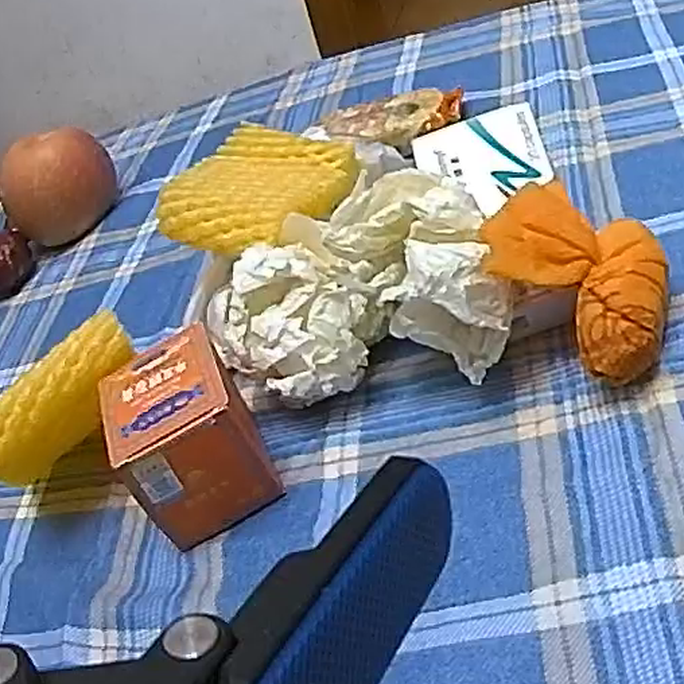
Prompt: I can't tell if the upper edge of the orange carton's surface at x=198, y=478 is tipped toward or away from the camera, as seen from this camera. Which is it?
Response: toward

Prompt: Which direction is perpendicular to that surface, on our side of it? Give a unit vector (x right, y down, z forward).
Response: (0.28, 0.51, -0.82)

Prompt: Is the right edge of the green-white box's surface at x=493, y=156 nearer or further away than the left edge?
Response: nearer

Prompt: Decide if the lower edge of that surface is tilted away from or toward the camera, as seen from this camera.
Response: toward

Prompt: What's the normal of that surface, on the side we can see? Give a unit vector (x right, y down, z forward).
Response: (-0.37, -0.44, -0.82)

